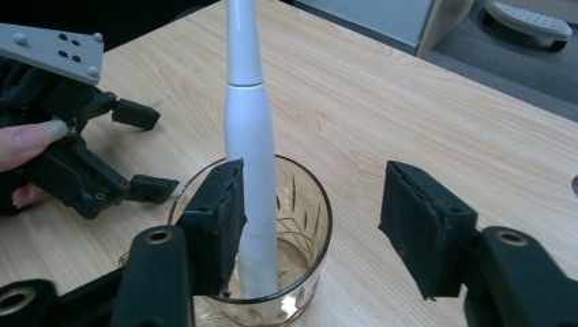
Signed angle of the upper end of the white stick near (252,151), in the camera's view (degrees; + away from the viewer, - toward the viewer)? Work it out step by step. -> Ends: upper (240,0); lower (265,296)
Axis, lower to upper (right, down, forward): x=-0.03, y=-0.90, z=-0.43
Result: -29
